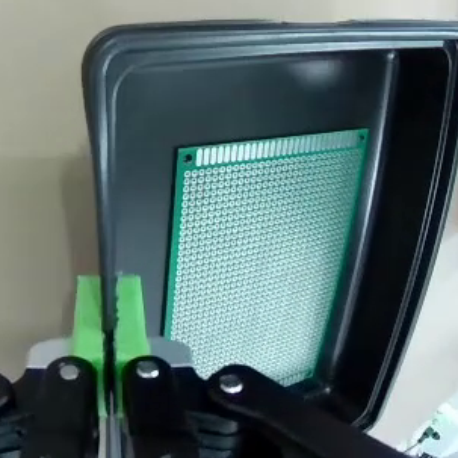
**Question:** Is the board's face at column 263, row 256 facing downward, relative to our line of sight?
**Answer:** Yes.

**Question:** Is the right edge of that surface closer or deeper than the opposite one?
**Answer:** Deeper.

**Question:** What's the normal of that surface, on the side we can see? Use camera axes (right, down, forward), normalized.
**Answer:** x=0.48, y=0.47, z=-0.74

